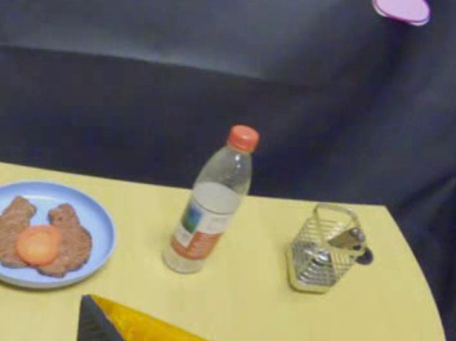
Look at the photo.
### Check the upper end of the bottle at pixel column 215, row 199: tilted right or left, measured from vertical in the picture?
right

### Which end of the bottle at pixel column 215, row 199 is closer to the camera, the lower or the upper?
the upper end

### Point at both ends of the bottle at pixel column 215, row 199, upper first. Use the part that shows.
column 246, row 126 and column 177, row 271

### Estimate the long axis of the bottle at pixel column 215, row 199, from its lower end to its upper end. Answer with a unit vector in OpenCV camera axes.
(0.34, -0.86, -0.39)

